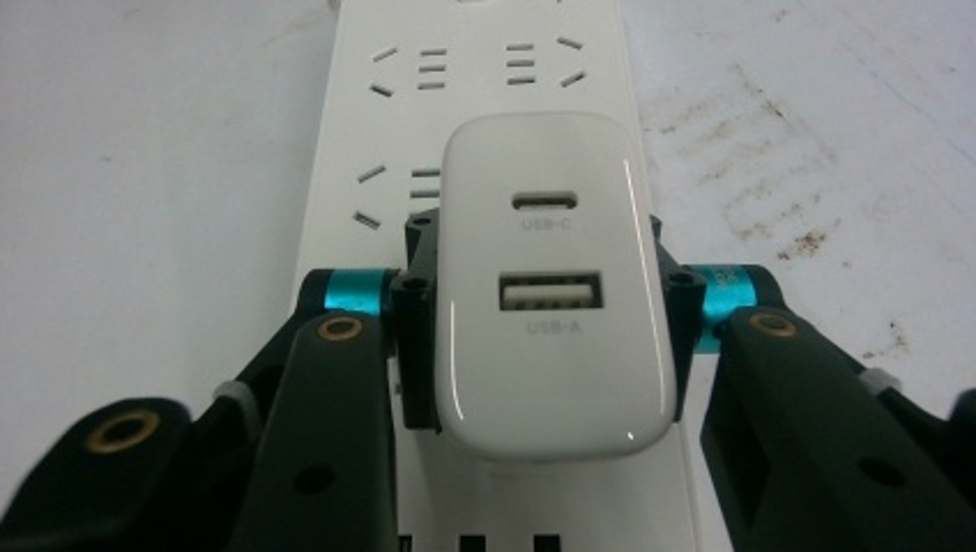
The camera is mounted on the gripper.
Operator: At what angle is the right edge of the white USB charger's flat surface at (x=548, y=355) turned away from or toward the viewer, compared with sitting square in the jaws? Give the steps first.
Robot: Normal (right, down, forward): (-0.04, -0.46, -0.89)
Line between the fingertips: (1.00, 0.01, 0.01)
Result: toward by 3°
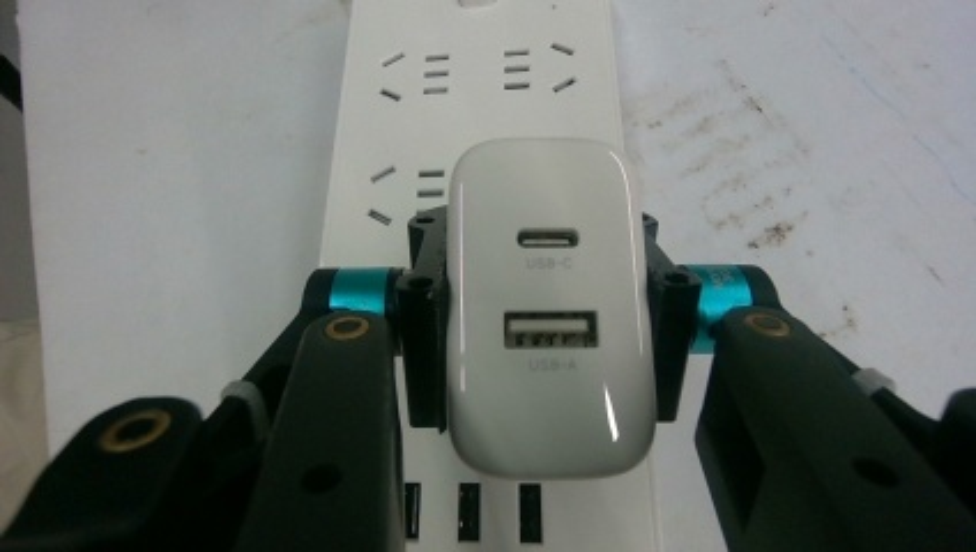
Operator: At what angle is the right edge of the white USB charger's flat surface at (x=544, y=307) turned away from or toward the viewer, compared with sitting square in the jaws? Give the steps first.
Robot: Normal (right, down, forward): (-0.05, -0.26, -0.97)
Line between the fingertips: (1.00, 0.01, 0.01)
Result: toward by 3°
